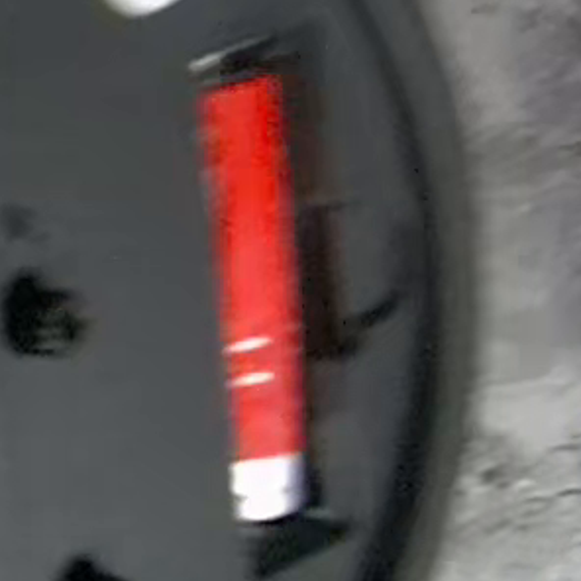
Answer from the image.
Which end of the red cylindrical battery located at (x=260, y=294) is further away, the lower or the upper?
Lower
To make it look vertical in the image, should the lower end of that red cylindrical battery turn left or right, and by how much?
Turn it 4° left
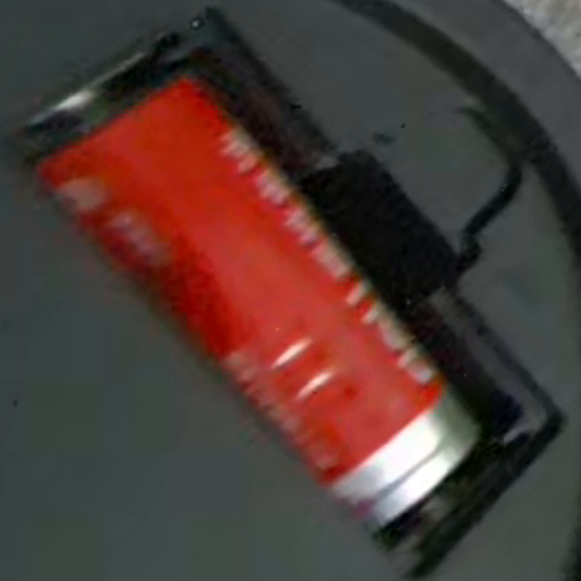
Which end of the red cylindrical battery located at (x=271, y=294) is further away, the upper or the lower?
Lower
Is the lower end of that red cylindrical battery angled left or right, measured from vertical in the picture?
Right
